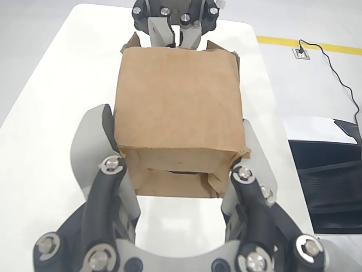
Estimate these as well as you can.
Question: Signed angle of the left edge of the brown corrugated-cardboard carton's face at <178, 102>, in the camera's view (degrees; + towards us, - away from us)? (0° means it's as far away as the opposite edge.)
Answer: 1

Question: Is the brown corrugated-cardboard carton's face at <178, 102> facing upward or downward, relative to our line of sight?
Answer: upward

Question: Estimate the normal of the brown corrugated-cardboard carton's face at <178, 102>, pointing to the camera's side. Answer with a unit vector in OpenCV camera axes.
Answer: [0.03, -0.51, -0.86]

